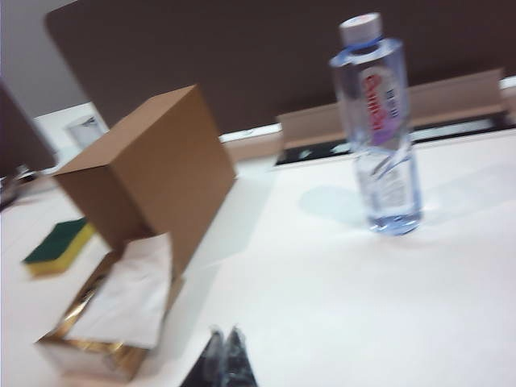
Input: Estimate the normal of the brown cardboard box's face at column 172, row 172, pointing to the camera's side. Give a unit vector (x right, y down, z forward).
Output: x=0.90, y=-0.11, z=-0.43
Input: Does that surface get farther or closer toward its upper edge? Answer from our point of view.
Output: farther
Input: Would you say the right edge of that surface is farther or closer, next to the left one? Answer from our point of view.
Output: farther
